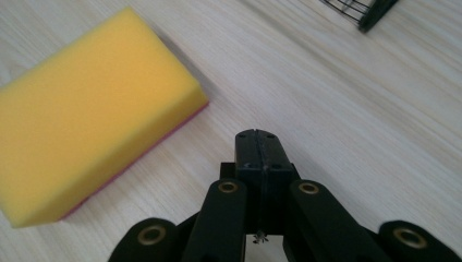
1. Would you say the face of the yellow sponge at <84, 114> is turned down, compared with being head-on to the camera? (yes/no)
No
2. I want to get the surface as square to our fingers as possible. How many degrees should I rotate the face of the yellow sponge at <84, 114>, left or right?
Turn it 4 deg right
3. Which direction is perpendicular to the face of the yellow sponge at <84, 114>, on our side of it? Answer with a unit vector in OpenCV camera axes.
[-0.05, -0.25, -0.97]
